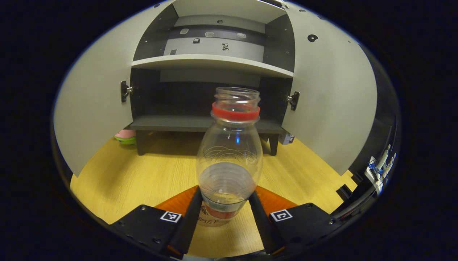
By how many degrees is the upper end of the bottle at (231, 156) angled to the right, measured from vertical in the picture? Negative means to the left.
7
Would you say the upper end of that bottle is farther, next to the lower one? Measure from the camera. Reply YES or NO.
NO
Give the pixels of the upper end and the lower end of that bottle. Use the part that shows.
(238, 87) and (221, 223)
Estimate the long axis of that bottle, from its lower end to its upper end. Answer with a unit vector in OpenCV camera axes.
x=0.09, y=-0.98, z=-0.18
